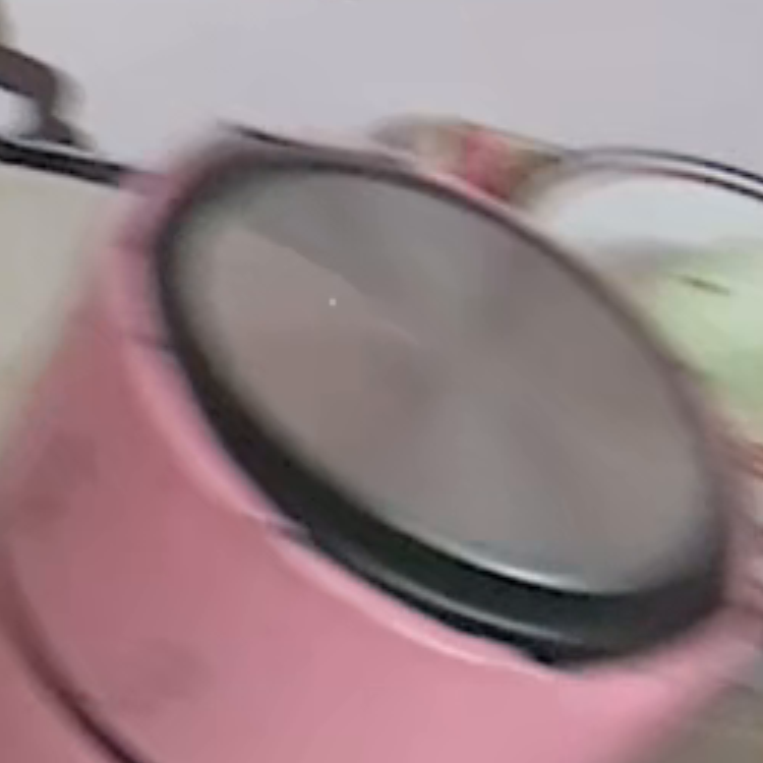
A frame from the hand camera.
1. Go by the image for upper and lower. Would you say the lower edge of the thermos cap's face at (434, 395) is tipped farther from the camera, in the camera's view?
No.
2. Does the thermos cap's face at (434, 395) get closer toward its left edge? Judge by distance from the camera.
Yes.
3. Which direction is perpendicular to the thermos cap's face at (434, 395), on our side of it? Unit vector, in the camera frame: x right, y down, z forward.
[0.48, -0.69, -0.55]
